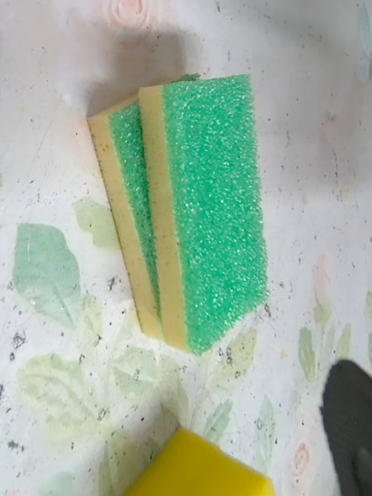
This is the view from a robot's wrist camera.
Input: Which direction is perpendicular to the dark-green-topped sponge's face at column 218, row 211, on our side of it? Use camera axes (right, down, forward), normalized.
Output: [0.80, 0.13, -0.59]
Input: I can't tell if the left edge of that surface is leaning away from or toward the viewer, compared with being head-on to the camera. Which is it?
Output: Toward the viewer
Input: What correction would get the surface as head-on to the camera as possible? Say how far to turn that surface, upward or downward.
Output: Turn it upward by 8°
